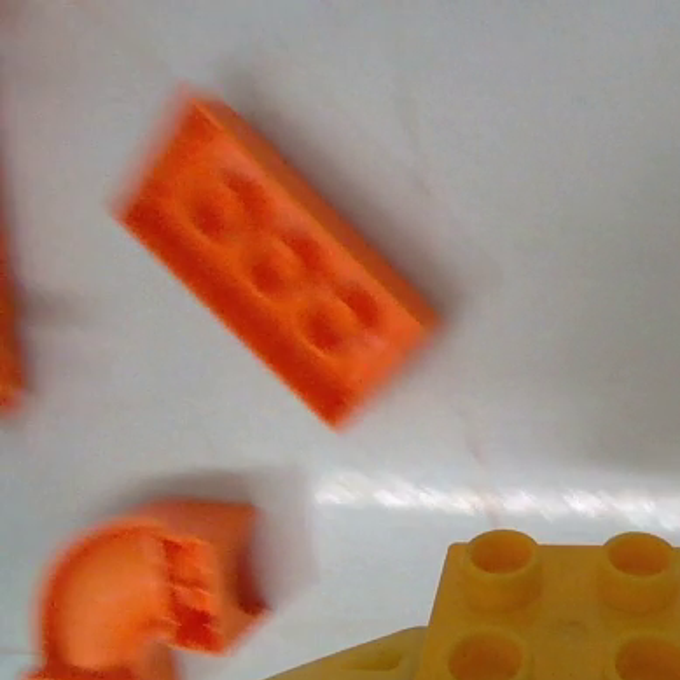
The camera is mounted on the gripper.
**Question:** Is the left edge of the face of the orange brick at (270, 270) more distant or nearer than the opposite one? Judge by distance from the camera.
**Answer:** more distant

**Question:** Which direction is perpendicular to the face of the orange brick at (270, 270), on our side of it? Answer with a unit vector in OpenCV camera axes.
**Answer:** (-0.46, 0.19, -0.87)

